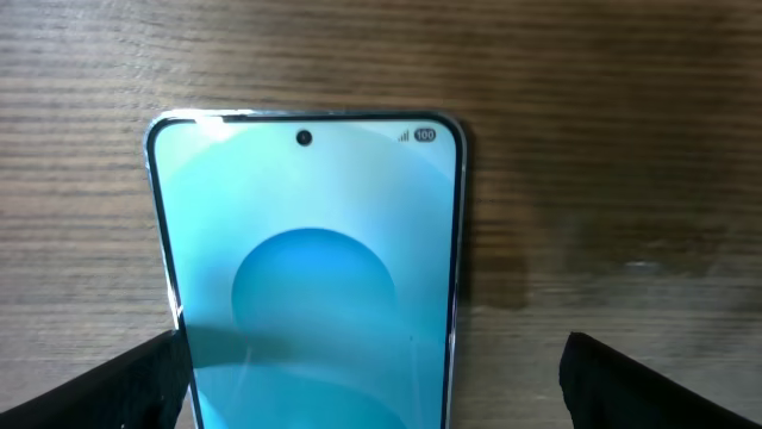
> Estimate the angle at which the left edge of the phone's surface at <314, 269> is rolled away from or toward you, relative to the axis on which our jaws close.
3° toward me
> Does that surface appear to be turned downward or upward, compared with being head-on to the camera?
downward
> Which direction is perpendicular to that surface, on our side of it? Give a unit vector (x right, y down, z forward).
(0.06, 0.26, -0.96)
